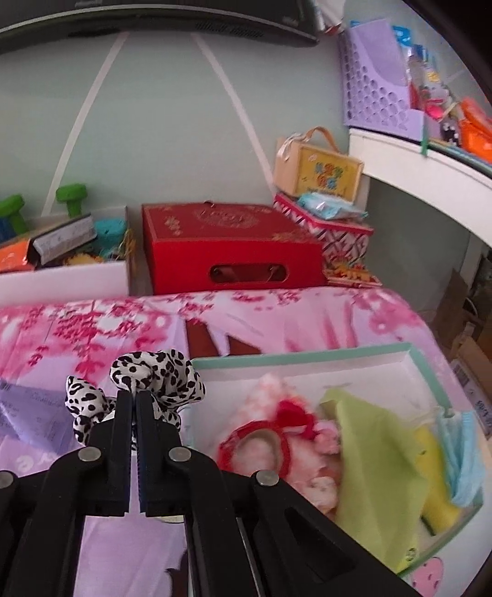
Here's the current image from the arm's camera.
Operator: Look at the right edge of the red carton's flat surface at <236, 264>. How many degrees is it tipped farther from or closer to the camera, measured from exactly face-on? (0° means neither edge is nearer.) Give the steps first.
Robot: Normal (right, down, forward): (0.40, 0.23, -0.89)
Result: 22° farther
